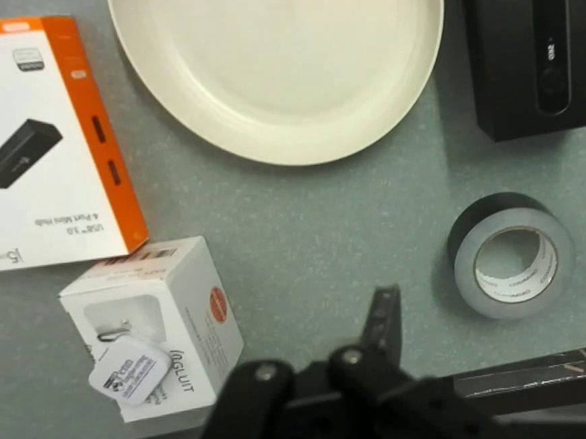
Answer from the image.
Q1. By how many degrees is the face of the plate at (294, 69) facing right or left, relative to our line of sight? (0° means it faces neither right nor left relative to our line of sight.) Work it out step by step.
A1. Normal (right, down, forward): x=-0.16, y=0.35, z=-0.92
Result: 9 degrees left

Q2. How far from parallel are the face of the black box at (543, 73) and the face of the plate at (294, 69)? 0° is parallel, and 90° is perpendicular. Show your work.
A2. Normal (right, down, forward): x=-0.17, y=0.33, z=-0.93
Other normal: x=-0.16, y=0.35, z=-0.92
Result: 1 degree

